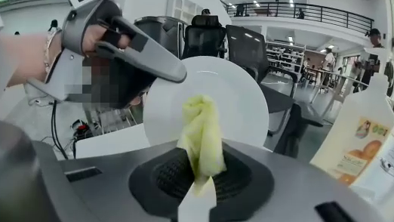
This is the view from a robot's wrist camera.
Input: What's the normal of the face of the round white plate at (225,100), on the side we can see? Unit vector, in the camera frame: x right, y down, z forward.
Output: (0.05, -0.02, -1.00)
